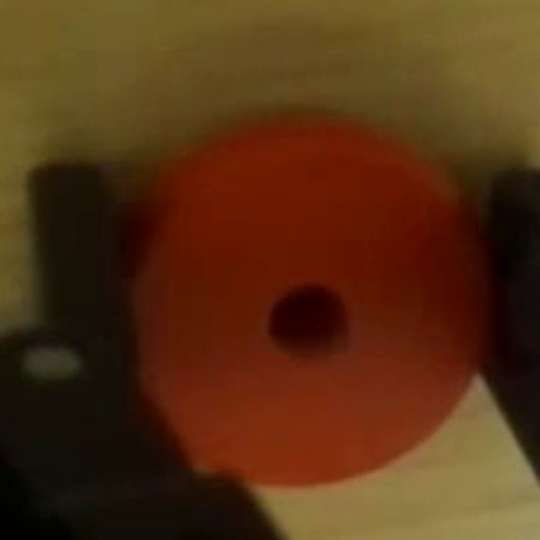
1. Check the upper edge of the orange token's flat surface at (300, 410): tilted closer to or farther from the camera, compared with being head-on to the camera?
Closer
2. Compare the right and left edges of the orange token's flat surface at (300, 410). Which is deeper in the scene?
Right
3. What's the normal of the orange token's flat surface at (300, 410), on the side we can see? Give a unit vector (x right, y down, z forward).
[0.22, 0.33, -0.92]
